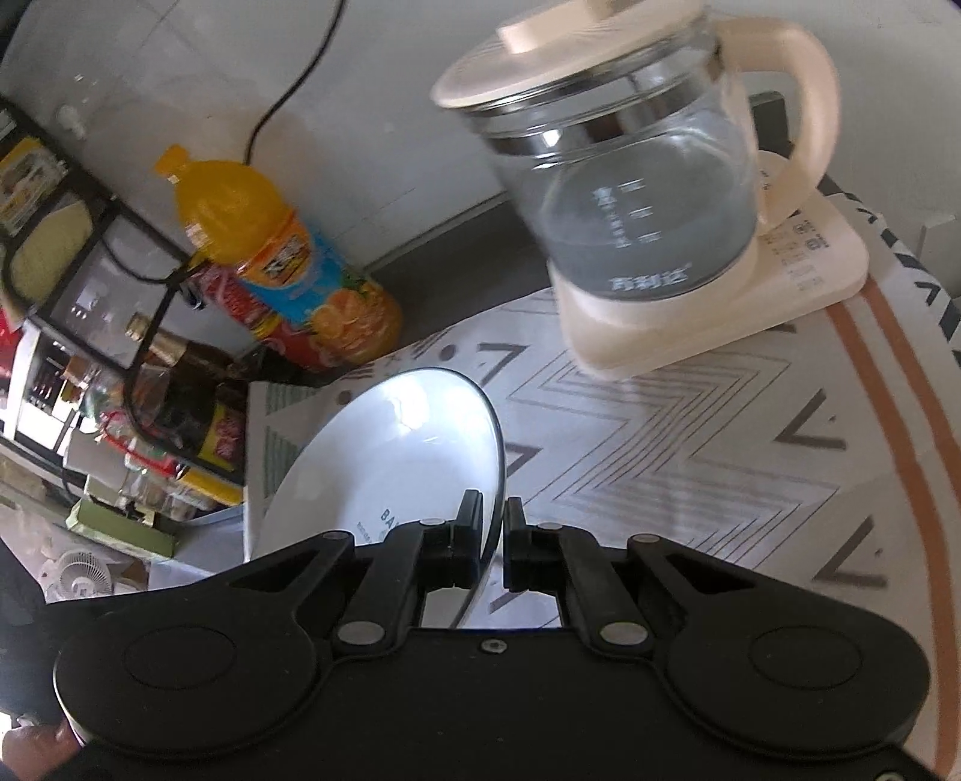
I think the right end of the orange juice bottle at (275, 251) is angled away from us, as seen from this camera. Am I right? yes
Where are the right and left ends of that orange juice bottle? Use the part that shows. (390, 351) and (165, 152)
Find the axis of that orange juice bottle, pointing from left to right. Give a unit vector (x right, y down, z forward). (0.55, 0.51, 0.66)
